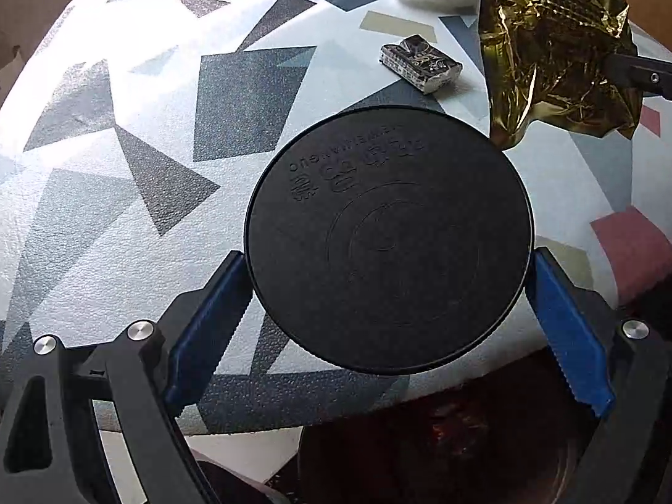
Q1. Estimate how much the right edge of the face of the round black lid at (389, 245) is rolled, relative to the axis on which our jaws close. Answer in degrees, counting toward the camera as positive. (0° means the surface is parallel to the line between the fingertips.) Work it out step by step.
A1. Normal (right, down, forward): x=-0.17, y=-0.24, z=-0.96
Line between the fingertips: x=0.99, y=0.02, z=-0.12
Result: 3

